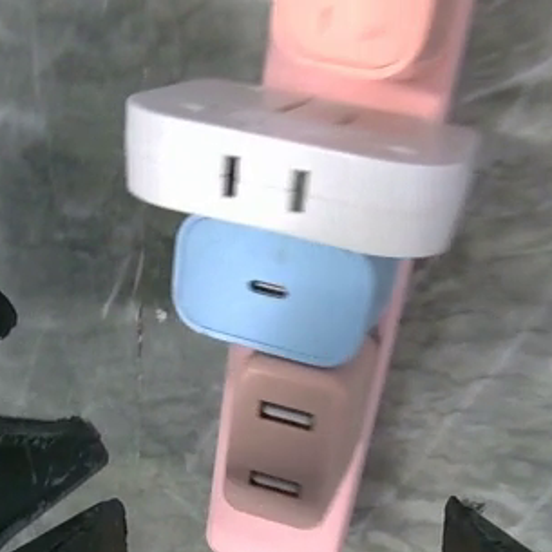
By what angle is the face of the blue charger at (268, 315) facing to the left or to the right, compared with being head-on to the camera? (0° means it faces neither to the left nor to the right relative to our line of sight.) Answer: Left by 20°.
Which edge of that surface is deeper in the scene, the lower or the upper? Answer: Lower.
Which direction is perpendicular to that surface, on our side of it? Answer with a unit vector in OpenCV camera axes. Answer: [-0.32, 0.23, -0.92]
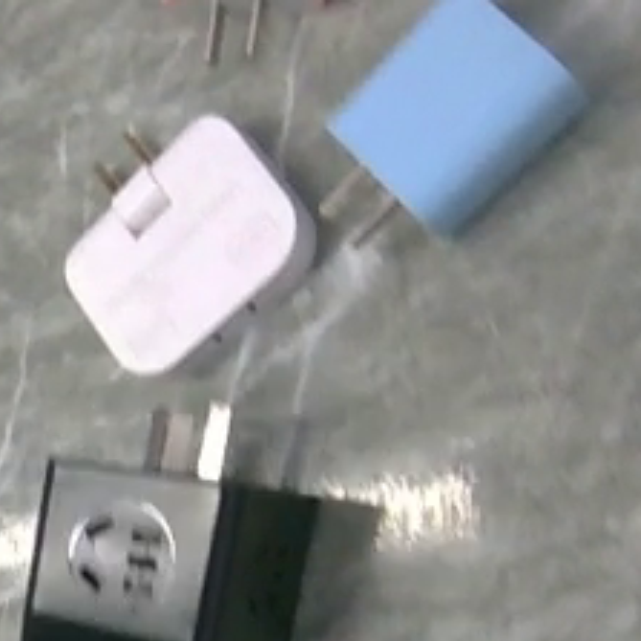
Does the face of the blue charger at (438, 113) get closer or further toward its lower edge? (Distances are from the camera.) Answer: Closer.
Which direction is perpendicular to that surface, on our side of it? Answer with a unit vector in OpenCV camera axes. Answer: [-0.33, -0.17, -0.93]
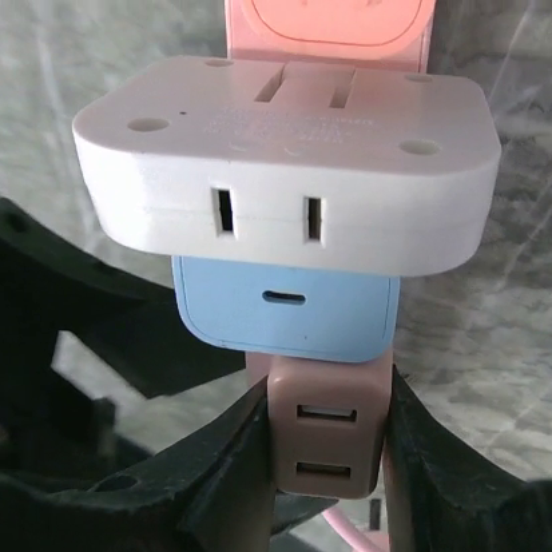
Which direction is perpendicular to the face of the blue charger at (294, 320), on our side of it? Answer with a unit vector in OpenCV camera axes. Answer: [-0.21, 0.53, -0.82]
